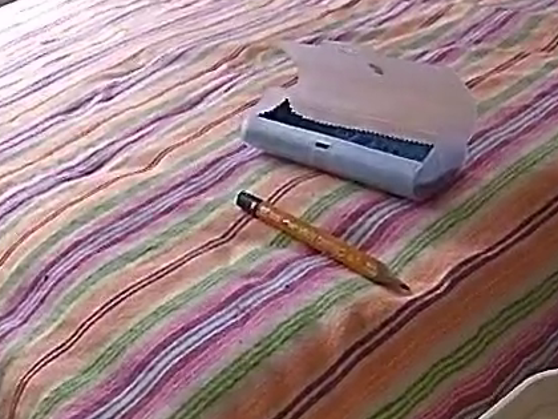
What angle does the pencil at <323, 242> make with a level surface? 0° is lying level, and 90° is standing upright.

3 degrees

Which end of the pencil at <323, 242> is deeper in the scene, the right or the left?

the left end

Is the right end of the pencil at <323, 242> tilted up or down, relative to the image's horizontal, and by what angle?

28 degrees down

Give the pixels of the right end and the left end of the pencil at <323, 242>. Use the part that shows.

<409, 289> and <236, 198>

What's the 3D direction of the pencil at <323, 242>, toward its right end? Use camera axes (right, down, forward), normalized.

x=0.62, y=0.28, z=-0.73

